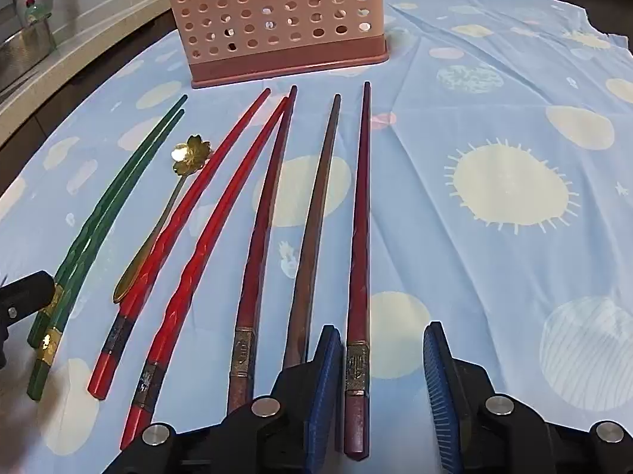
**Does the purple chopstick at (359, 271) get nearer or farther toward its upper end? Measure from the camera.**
Farther.

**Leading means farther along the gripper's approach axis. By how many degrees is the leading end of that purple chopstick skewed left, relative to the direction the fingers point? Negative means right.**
1

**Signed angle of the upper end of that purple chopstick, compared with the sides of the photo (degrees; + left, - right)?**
-2

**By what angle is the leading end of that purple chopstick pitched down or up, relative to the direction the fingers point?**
Up by 35 degrees.

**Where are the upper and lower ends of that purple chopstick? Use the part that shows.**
(367, 81) and (356, 460)

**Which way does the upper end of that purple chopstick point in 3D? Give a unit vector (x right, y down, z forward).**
[0.10, -0.75, 0.65]

